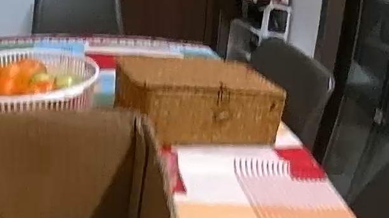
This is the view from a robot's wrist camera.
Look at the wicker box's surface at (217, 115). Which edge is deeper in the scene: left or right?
Right.
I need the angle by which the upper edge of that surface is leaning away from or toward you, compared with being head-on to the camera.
24 deg toward.
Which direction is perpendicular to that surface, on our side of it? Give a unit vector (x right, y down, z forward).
[0.41, 0.35, -0.84]
